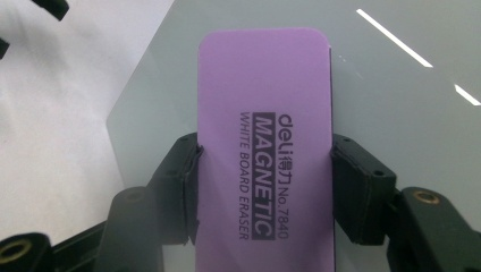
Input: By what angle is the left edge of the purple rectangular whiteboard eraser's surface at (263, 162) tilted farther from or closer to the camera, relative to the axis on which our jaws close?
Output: 8 deg farther
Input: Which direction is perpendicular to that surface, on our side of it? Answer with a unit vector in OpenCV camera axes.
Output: x=-0.13, y=-0.05, z=-0.99
